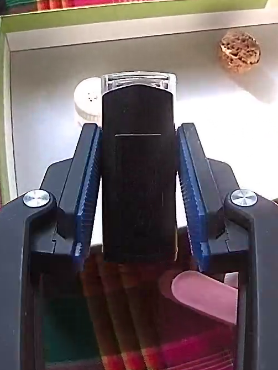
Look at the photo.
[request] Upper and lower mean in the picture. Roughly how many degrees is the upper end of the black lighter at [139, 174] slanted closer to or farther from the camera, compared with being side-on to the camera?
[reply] 5 degrees farther
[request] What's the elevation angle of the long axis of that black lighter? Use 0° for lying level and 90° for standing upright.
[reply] 15 degrees
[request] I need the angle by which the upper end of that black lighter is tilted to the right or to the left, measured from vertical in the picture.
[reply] 1 degree left
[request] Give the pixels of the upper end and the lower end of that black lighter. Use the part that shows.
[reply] [138, 81] and [141, 267]
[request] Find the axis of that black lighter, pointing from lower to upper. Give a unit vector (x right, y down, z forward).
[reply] (-0.02, -1.00, 0.05)
